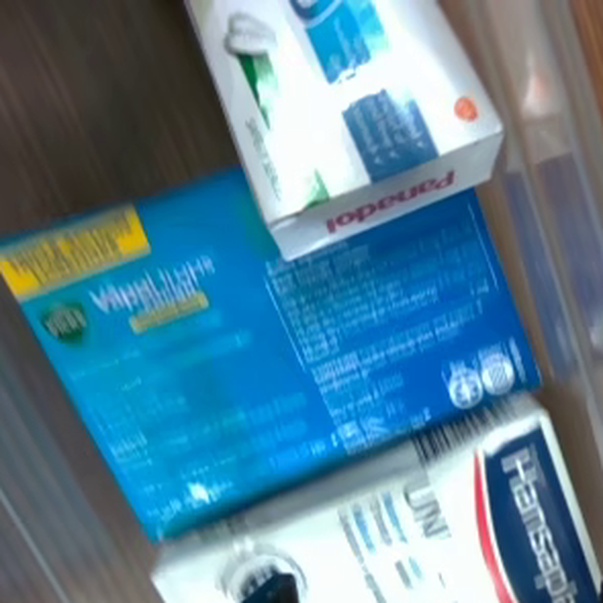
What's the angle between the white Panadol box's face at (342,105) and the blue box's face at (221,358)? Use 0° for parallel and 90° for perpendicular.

5°

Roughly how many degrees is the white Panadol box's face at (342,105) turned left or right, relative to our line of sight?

4° left

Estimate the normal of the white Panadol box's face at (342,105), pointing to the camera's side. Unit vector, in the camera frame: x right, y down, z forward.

[-0.13, 0.04, -0.99]

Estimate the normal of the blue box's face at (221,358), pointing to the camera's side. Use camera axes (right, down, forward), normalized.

[-0.08, 0.10, -0.99]

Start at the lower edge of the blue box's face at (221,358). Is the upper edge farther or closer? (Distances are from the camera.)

Closer

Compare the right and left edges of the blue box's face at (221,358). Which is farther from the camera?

Left

